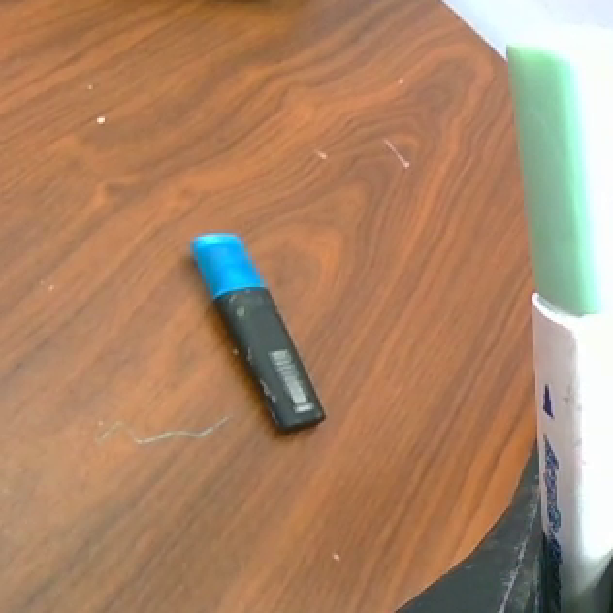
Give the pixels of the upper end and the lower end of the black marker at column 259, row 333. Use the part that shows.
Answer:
column 210, row 232 and column 305, row 428
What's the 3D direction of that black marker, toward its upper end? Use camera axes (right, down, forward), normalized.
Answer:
x=-0.38, y=-0.85, z=0.37
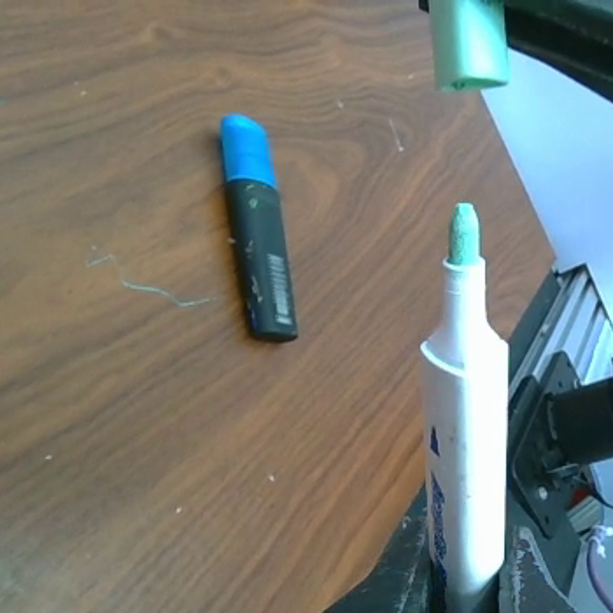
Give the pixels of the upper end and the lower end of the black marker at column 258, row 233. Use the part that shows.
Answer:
column 239, row 114 and column 276, row 342
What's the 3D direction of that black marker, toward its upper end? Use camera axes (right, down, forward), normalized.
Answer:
x=-0.14, y=-0.94, z=0.31
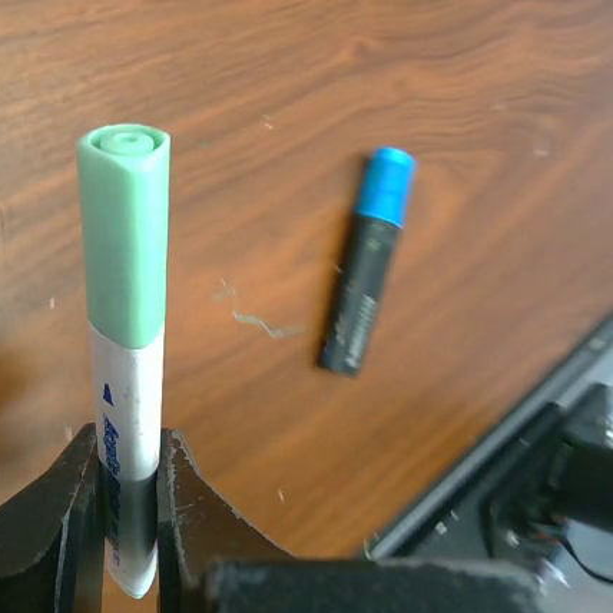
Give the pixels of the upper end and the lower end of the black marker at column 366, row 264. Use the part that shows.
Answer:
column 398, row 148 and column 337, row 371
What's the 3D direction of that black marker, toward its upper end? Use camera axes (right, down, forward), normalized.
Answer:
x=0.25, y=-0.97, z=0.04
